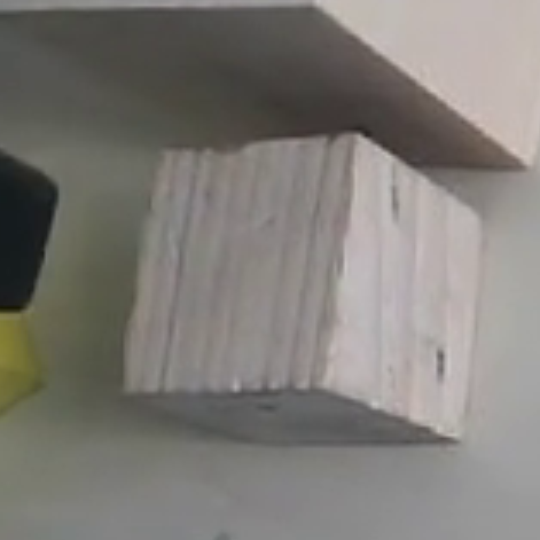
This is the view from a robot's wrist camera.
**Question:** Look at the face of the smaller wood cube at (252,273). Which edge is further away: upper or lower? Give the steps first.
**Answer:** Normal (right, down, forward): [-0.59, -0.25, -0.76]
Result: upper

